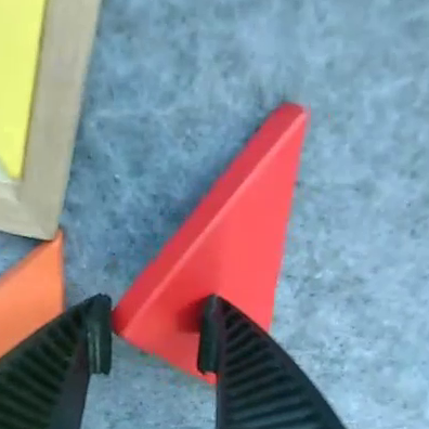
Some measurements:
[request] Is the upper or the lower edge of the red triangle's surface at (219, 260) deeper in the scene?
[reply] the lower edge
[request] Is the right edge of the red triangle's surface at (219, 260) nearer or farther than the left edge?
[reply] farther
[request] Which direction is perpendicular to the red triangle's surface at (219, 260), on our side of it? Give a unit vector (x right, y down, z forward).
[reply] (0.53, 0.44, -0.73)
